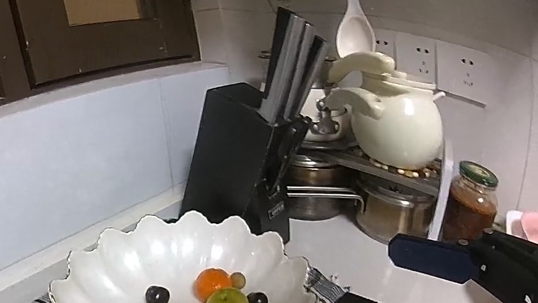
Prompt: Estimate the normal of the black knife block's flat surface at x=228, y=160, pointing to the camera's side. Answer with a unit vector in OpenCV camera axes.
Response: x=-0.51, y=0.24, z=-0.82

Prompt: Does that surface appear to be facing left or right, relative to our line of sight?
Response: Left

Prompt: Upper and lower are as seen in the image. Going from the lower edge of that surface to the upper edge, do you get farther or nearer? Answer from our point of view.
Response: Nearer

